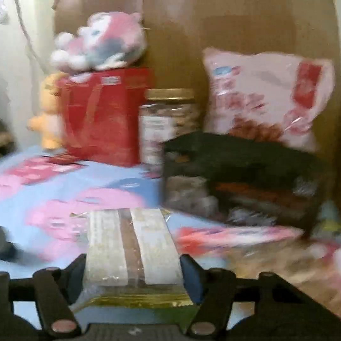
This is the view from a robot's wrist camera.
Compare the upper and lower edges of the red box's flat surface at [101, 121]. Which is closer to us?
Upper.
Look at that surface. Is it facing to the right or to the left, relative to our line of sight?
Left.
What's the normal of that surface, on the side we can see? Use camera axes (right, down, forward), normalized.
(-0.41, 0.33, -0.85)
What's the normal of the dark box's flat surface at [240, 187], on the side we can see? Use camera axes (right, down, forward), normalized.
(-0.50, 0.24, -0.83)
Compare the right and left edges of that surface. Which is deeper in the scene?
Left.
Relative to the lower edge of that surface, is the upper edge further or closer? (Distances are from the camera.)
Closer.
